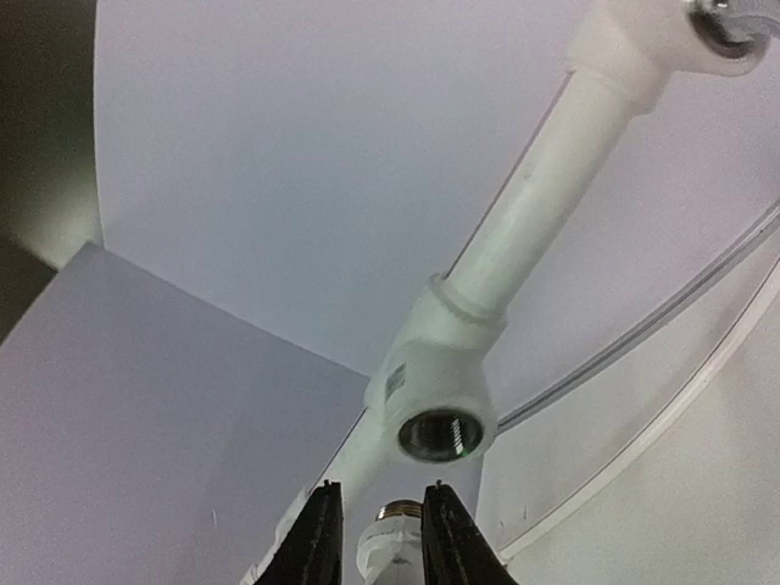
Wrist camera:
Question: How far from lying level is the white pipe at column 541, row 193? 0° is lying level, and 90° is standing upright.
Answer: 0 degrees

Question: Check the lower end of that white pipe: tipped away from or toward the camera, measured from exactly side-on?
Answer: away

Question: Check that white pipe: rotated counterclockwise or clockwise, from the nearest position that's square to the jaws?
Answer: clockwise

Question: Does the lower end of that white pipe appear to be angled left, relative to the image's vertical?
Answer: yes

